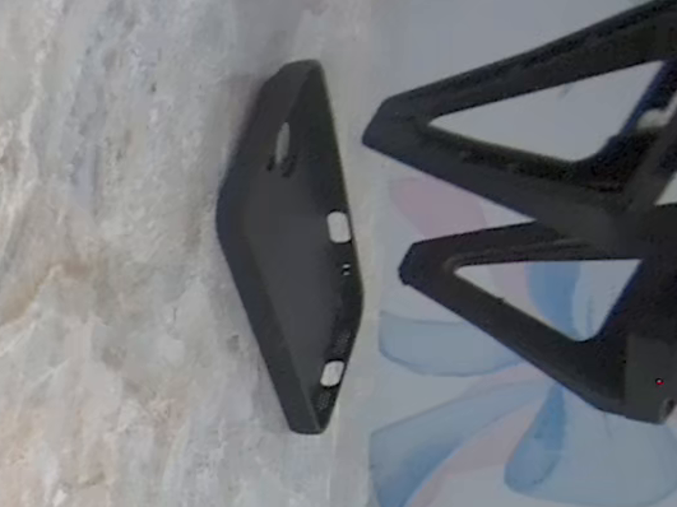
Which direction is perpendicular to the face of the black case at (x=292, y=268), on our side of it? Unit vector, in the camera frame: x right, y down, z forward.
(0.98, -0.04, -0.21)

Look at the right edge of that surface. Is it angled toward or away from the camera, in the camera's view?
Away

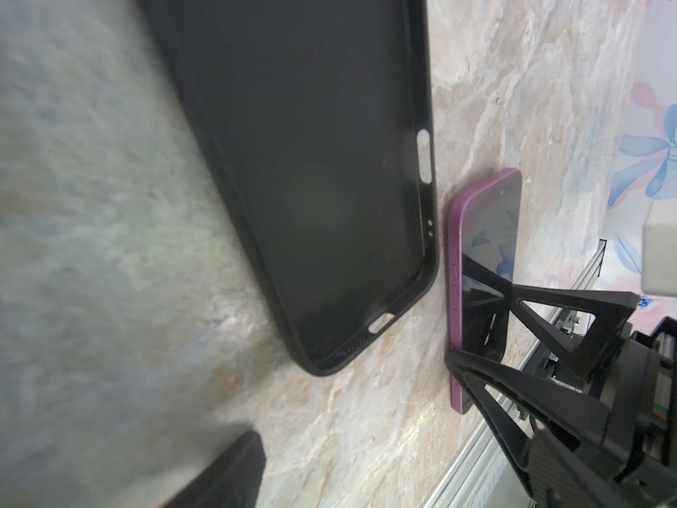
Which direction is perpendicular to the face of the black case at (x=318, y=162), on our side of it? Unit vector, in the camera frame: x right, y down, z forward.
(0.60, 0.20, -0.78)

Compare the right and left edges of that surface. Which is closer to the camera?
Left

